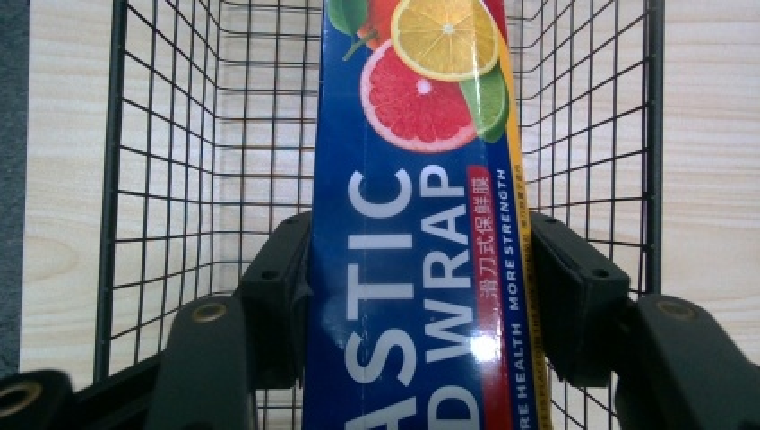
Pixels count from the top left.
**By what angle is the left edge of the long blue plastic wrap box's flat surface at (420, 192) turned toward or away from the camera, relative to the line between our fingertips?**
toward by 2°

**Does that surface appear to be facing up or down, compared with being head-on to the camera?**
up

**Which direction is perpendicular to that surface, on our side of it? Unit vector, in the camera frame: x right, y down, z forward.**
x=0.03, y=-0.24, z=-0.97

